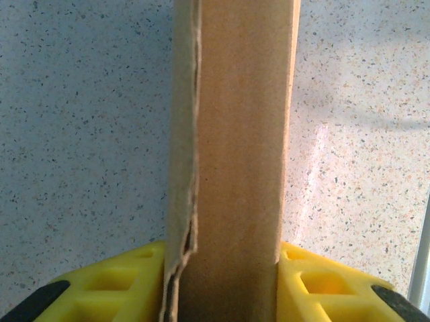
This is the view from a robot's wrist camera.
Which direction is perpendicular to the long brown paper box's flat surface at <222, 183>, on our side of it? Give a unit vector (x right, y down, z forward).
[-0.03, 0.02, -1.00]
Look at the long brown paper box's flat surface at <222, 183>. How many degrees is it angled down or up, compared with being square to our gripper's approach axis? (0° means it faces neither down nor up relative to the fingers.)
up by 26°
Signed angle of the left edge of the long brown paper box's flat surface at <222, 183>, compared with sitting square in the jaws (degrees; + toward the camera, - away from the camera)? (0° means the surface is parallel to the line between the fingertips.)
0
